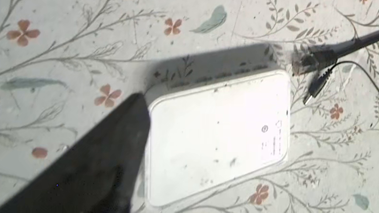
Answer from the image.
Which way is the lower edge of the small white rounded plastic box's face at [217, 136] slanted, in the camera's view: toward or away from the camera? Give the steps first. Normal (right, down, forward): [0.21, 0.42, -0.88]
Result: away
